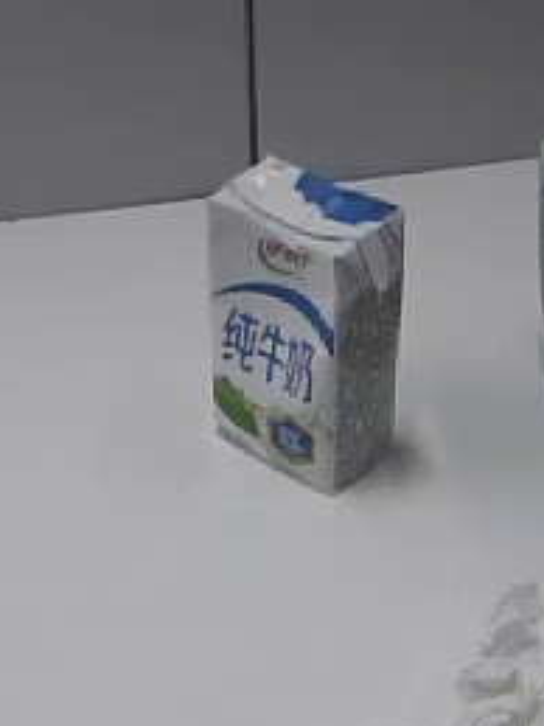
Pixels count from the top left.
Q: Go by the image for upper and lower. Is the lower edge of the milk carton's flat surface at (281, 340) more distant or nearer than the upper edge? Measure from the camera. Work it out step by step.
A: Normal (right, down, forward): x=-0.65, y=0.47, z=-0.59
Result: More distant.
